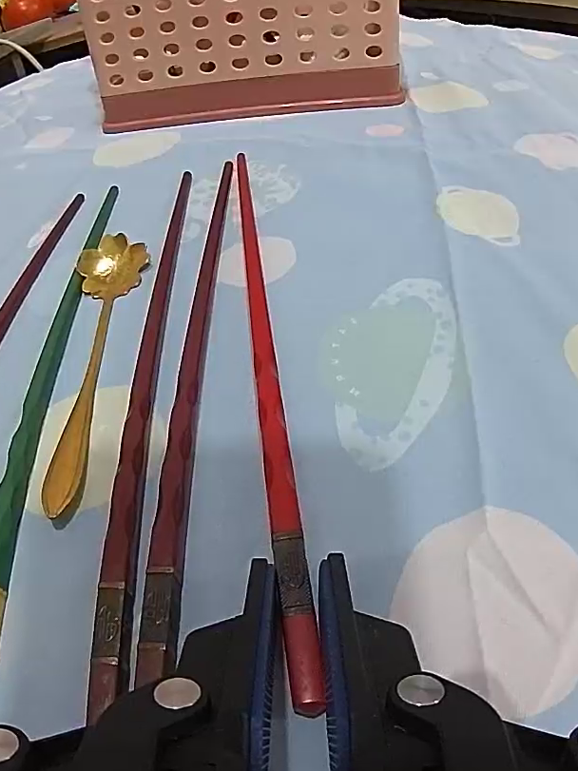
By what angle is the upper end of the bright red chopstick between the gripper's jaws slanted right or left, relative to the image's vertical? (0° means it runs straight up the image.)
7 deg left
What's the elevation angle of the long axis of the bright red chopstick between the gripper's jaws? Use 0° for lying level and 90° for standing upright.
1 deg
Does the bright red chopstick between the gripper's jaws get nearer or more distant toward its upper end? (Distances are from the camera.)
more distant
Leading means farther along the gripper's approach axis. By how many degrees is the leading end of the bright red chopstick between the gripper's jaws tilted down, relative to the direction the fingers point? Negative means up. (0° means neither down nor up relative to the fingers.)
-35
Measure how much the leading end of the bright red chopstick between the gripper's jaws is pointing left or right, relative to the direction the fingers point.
9 deg left
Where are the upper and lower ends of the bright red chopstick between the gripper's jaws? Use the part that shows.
[240, 153] and [312, 716]
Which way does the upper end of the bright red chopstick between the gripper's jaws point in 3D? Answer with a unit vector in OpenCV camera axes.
x=-0.11, y=-0.70, z=0.71
